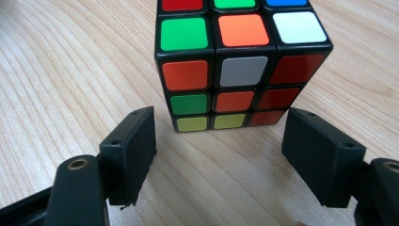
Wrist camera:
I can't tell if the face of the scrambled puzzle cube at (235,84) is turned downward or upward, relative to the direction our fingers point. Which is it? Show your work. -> Normal (right, down, forward): (0.07, 0.86, -0.50)
Fingers: (-0.01, -0.30, 0.96)
Result: Down.
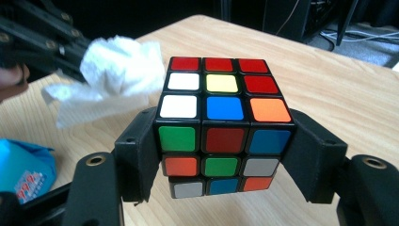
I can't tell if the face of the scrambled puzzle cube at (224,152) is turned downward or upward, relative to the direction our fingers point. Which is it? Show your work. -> Normal (right, down, forward): (0.01, 0.64, -0.77)
Fingers: (-0.01, -0.30, 0.96)
Result: Down.
